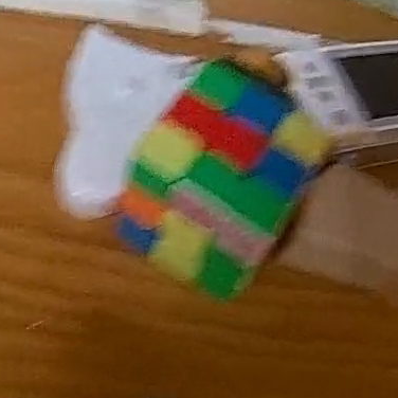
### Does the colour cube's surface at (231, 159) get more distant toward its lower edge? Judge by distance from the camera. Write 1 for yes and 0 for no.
0

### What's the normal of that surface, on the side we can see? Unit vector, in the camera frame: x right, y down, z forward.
(0.23, -0.51, -0.83)

